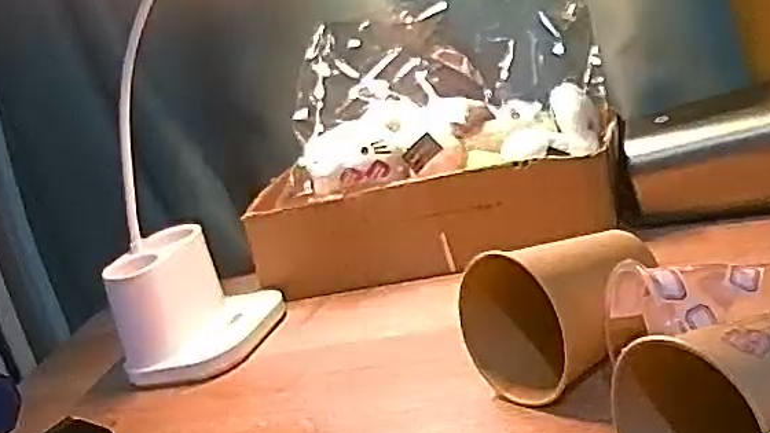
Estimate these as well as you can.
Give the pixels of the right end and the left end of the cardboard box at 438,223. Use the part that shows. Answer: 629,183 and 250,271
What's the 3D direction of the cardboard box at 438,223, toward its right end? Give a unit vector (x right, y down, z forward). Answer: x=0.91, y=-0.20, z=-0.35
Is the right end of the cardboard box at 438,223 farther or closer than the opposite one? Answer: Closer.
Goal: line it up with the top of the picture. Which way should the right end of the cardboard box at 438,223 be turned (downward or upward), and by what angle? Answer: Turn it down by 13°.
